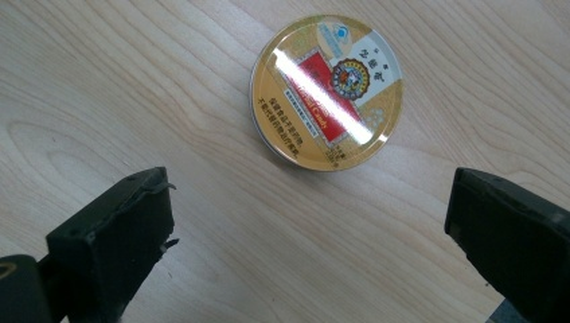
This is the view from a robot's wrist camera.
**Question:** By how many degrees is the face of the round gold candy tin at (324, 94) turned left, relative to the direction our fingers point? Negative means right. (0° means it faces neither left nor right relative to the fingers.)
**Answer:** -7

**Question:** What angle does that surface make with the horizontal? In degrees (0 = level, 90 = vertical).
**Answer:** 1 degree

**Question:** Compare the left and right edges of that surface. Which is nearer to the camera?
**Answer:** the left edge

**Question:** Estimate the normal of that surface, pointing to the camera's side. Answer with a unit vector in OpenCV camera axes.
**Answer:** (0.12, 0.11, -0.99)

